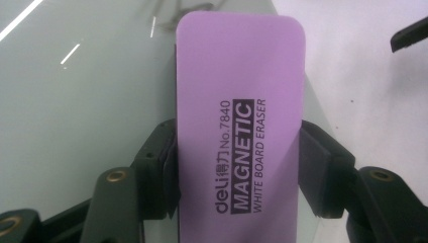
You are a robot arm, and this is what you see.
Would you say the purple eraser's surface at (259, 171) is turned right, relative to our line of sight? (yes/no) Yes
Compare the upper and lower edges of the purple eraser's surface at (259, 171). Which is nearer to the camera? Upper
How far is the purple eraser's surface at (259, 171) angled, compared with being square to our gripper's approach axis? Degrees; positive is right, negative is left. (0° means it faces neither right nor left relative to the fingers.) 6
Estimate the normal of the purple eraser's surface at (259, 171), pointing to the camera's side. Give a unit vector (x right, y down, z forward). x=0.10, y=0.09, z=-0.99
